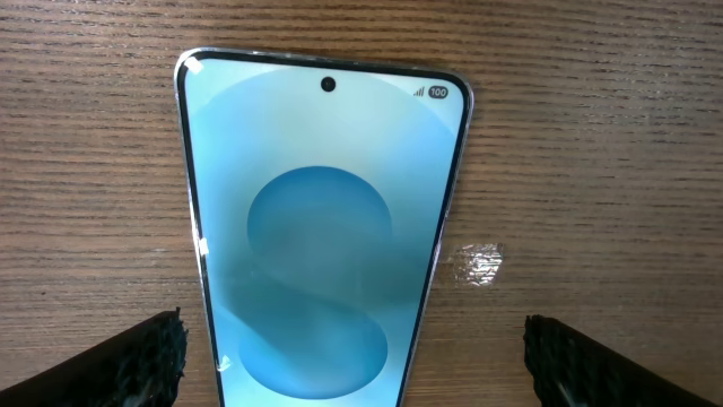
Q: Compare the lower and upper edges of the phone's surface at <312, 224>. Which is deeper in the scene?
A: lower
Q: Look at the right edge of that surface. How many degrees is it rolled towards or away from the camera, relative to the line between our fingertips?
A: 4 deg away
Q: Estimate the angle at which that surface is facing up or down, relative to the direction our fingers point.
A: 1 deg down
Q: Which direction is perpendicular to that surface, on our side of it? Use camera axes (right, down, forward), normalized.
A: [0.06, 0.45, -0.89]
